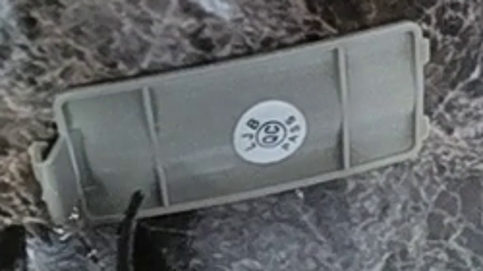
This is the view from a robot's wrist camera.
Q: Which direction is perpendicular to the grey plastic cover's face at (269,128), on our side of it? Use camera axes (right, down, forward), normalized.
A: x=0.23, y=0.53, z=-0.82
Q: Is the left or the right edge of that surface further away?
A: right
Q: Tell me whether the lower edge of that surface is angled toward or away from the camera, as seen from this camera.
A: away
